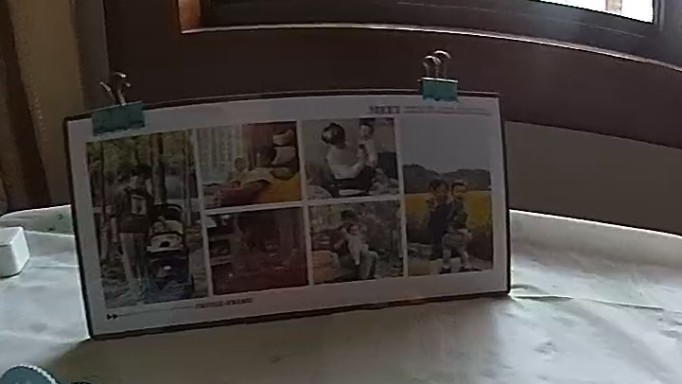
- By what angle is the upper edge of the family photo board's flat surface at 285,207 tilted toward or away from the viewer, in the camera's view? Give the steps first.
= Normal (right, down, forward): x=0.25, y=0.00, z=-0.97
Result: 1 degree toward
